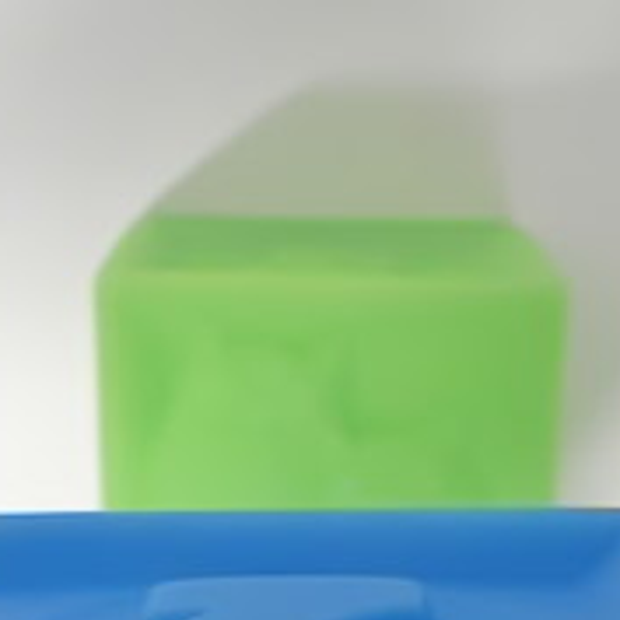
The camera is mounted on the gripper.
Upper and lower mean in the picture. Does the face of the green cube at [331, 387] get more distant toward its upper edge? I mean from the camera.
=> no
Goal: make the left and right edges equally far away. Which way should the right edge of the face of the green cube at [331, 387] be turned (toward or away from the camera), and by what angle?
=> turn it away from the camera by 1°
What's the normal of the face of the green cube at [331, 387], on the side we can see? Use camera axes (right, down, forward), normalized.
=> (-0.03, 0.17, -0.99)
